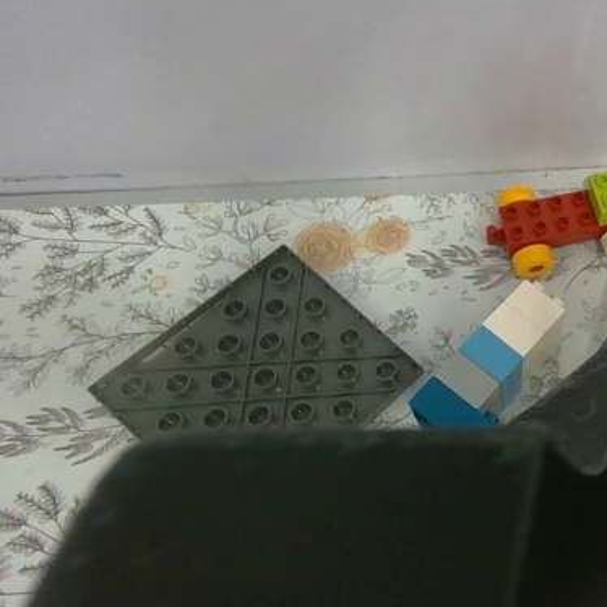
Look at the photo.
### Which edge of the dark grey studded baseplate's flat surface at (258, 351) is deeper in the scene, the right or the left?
The left edge.

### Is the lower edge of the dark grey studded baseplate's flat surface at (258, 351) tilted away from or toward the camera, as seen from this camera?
Toward the camera.

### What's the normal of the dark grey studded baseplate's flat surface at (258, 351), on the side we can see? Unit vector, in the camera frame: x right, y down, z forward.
x=-0.23, y=-0.38, z=-0.90

